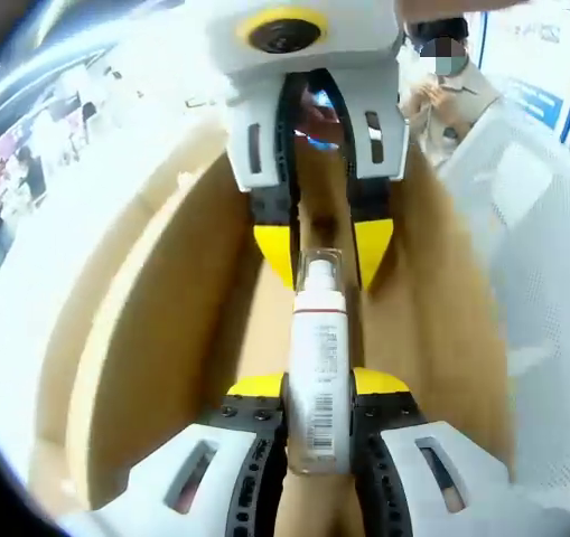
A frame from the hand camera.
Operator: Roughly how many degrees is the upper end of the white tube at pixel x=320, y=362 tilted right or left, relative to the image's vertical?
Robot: 2° right.
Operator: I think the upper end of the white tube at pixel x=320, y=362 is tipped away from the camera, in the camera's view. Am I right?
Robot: Yes.
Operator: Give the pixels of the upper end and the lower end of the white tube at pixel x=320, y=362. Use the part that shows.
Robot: x=323, y=247 and x=317, y=475
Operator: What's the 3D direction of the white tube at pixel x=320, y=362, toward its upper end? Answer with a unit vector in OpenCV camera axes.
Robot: x=0.12, y=-0.79, z=0.60
